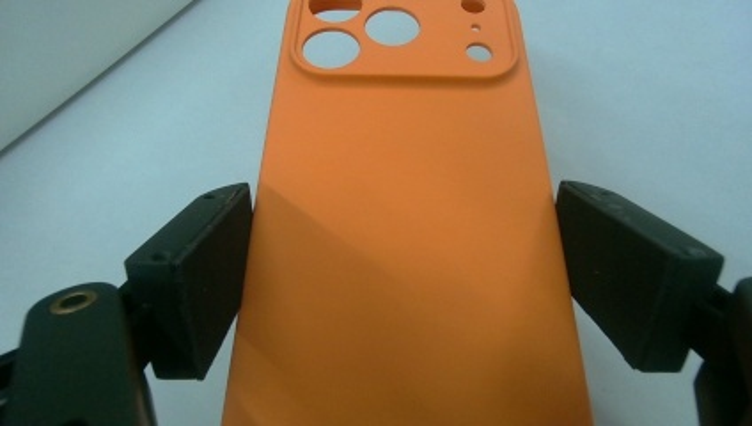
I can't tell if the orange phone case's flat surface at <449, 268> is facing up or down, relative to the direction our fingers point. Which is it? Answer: up
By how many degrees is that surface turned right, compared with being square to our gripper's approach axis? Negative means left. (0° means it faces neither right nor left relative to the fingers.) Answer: 0
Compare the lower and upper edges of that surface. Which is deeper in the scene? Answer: upper
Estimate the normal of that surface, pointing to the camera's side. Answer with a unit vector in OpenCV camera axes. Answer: x=0.01, y=-0.35, z=-0.94
